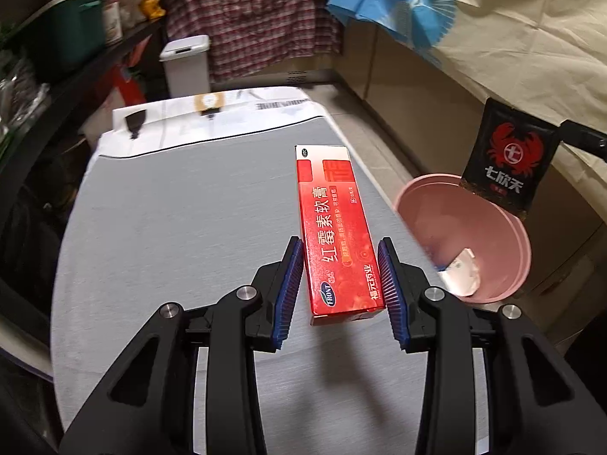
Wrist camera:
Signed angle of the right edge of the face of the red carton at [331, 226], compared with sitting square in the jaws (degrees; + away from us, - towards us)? 9
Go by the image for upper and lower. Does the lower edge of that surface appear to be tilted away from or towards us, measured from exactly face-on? Towards us
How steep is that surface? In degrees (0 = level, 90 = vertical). 5°
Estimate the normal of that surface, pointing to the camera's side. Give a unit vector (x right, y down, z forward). (0.05, -0.53, -0.85)
